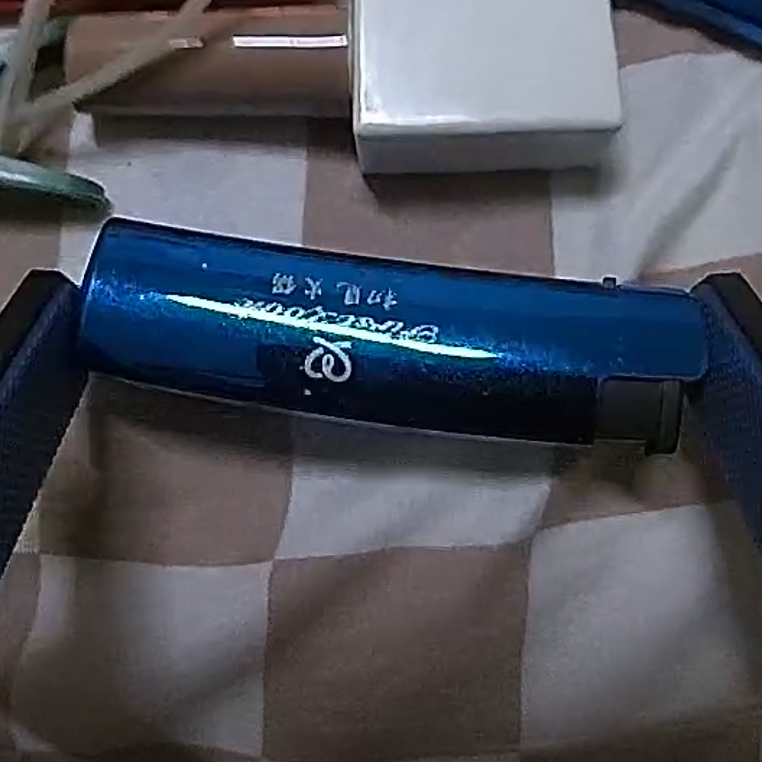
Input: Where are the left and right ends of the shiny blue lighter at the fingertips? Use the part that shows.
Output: column 76, row 302 and column 706, row 366
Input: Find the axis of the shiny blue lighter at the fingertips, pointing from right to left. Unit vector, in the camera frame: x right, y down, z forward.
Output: x=-0.99, y=-0.11, z=0.00
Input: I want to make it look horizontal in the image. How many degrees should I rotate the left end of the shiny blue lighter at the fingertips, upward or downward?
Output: turn it 6 degrees downward
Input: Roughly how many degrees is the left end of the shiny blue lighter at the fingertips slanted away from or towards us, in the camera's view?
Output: 0 degrees
